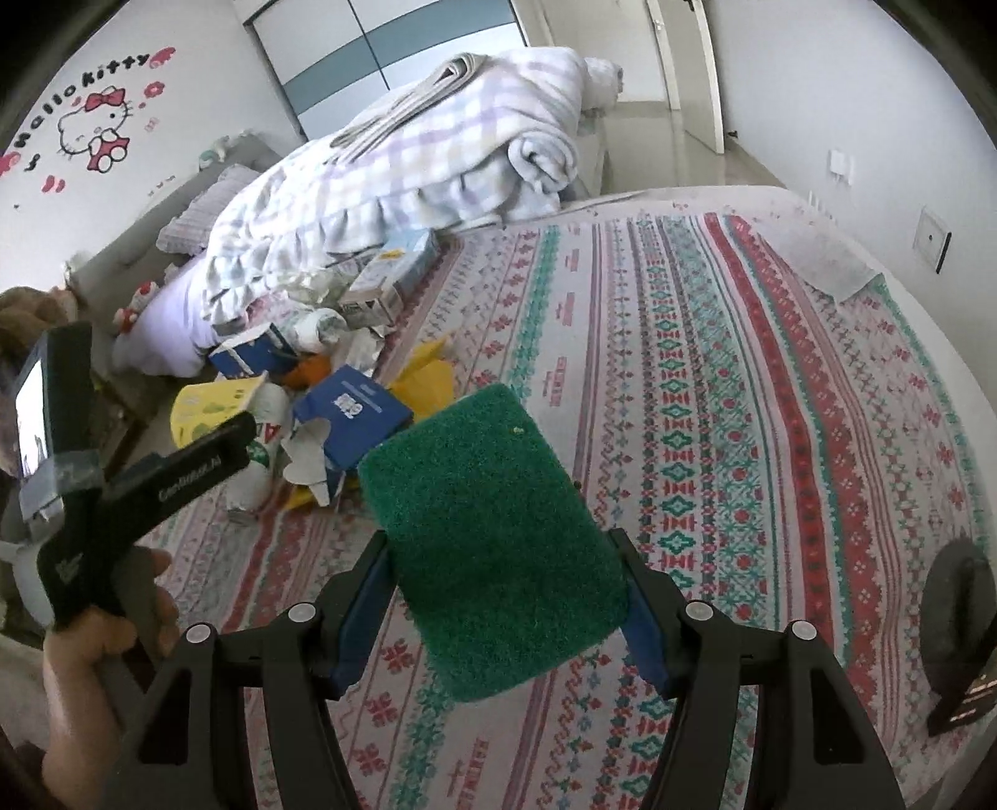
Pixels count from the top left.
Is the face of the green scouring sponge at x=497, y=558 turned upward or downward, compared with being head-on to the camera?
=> up
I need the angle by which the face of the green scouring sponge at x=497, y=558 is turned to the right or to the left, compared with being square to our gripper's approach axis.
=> left by 14 degrees
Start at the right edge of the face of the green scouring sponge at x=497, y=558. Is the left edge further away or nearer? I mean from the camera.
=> further away
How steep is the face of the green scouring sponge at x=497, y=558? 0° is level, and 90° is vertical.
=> 10 degrees
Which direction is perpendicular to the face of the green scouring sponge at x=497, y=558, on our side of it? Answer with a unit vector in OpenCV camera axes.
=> (-0.18, -0.52, -0.83)
